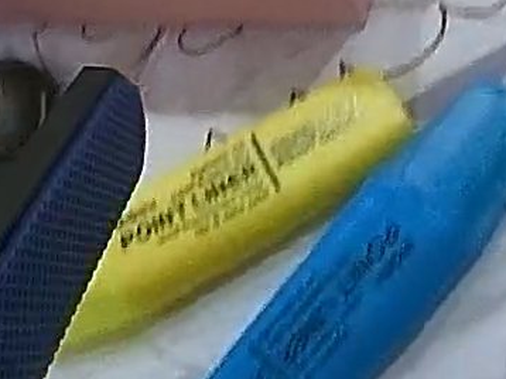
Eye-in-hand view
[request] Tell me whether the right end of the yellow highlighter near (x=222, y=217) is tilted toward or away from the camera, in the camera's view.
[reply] toward the camera
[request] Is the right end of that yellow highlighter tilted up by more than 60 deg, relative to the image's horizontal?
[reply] no
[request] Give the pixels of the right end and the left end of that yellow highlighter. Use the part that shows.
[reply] (x=393, y=90) and (x=49, y=337)
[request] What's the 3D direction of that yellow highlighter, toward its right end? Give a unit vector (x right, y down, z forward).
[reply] (0.79, -0.59, -0.16)
